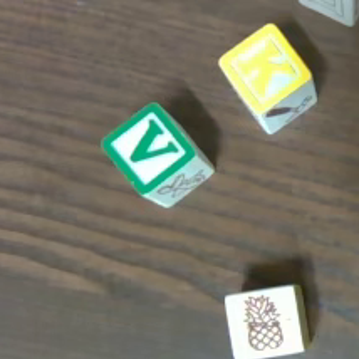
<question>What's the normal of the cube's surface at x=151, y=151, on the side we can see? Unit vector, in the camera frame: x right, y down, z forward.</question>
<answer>[-0.31, -0.20, -0.93]</answer>
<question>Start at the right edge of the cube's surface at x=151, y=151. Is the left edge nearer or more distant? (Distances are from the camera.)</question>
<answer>More distant.</answer>
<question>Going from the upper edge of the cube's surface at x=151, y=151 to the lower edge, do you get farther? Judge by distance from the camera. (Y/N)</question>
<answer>N</answer>
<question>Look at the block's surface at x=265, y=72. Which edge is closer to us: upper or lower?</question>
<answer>Lower.</answer>
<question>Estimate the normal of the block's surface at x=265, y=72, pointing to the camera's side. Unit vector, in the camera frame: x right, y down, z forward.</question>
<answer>[-0.31, -0.17, -0.93]</answer>
